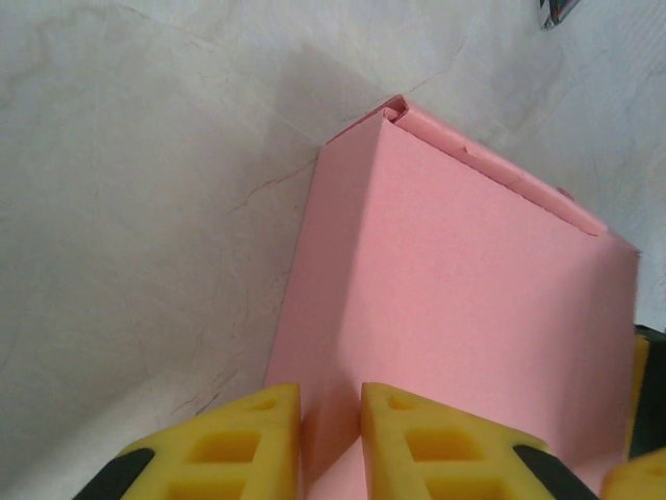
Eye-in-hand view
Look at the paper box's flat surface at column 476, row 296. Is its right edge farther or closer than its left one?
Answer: farther
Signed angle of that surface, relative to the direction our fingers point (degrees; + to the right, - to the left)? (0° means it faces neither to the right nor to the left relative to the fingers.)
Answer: 34
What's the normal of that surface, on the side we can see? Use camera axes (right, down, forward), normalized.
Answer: [0.52, -0.04, -0.85]
